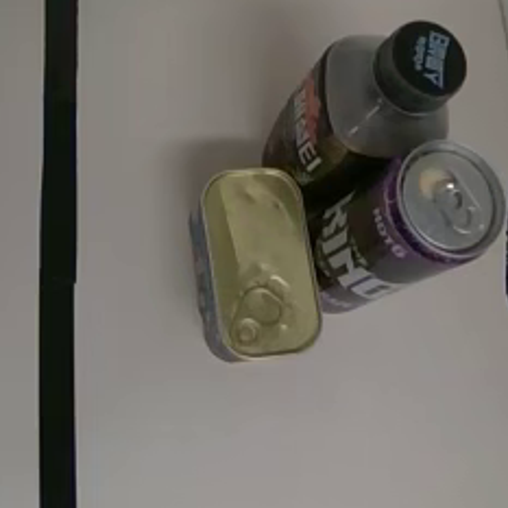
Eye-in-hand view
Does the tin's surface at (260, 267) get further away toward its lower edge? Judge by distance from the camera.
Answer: No.
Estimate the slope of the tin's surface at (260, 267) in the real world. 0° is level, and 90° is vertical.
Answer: 5 degrees.
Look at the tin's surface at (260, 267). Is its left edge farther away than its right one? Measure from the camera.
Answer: No.
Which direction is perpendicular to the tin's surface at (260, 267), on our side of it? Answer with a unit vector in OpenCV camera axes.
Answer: [0.20, -0.17, -0.96]
